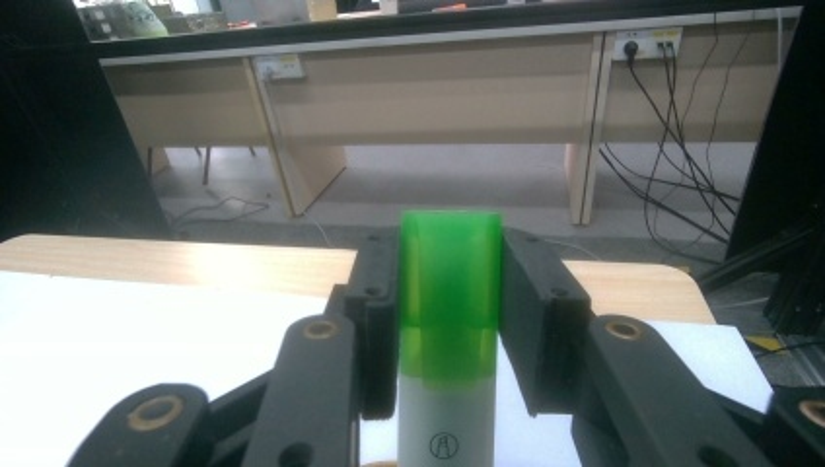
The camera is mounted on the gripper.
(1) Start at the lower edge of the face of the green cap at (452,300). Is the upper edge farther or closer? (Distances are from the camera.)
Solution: Closer
